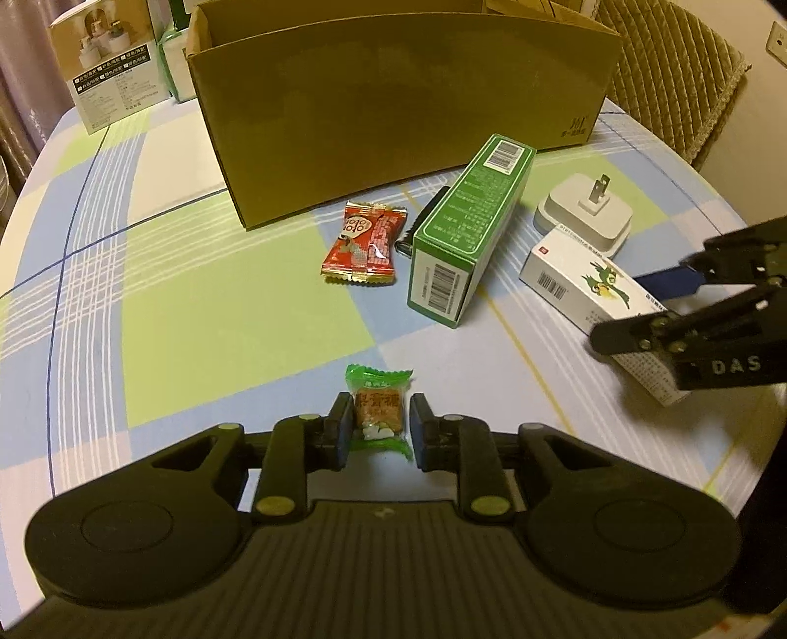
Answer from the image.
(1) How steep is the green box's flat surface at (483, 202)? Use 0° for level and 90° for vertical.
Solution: 1 deg
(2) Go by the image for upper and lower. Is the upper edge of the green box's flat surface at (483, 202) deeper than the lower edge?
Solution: yes
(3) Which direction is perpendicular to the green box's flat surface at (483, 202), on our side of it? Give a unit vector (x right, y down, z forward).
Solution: [0.03, -0.52, -0.85]
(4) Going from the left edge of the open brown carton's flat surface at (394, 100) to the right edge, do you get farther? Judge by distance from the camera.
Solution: yes
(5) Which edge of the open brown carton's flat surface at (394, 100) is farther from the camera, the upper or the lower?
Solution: the lower edge
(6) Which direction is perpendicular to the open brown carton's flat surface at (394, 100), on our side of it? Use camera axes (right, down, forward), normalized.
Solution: [0.42, 0.80, -0.42]
